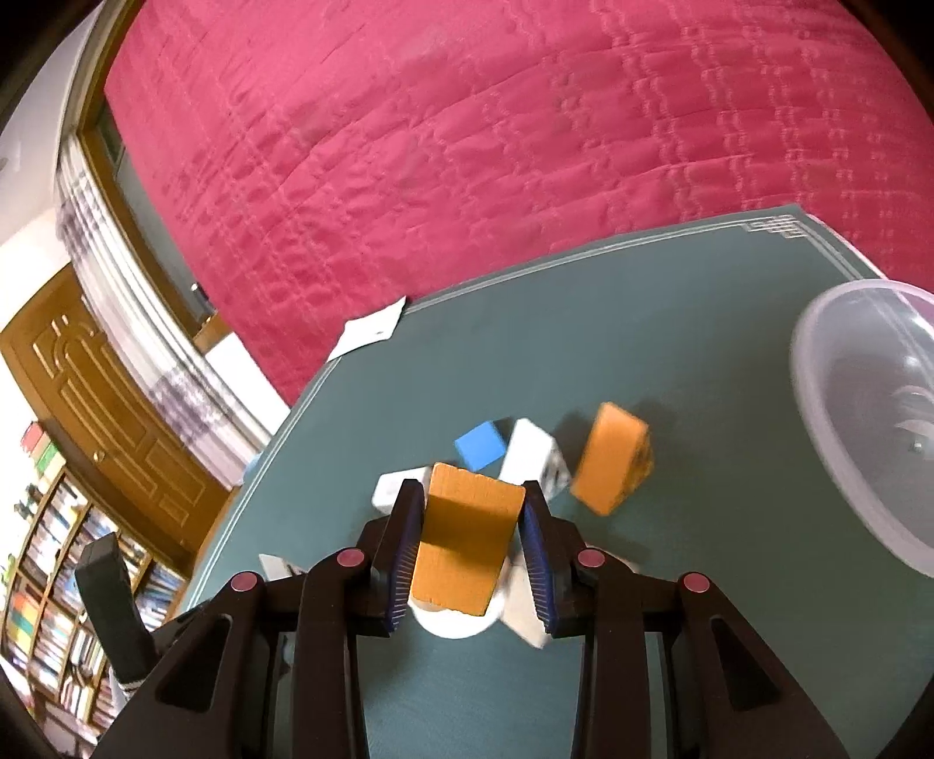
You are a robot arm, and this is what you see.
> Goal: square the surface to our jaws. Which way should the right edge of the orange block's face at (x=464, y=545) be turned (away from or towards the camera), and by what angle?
turn it 7 degrees away from the camera
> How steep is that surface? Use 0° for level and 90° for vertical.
53 degrees
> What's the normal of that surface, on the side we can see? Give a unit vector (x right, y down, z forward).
x=-0.12, y=-0.02, z=-0.99
